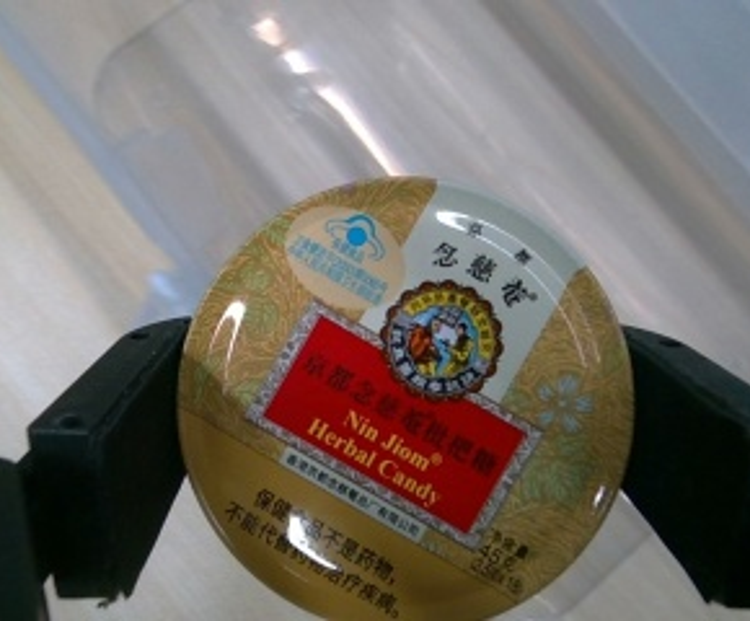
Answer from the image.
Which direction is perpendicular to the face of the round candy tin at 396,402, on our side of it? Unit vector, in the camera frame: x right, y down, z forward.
[0.05, 0.00, -1.00]
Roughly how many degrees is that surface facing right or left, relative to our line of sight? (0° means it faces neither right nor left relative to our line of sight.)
5° right
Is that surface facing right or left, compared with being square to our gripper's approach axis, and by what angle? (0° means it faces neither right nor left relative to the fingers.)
2° left
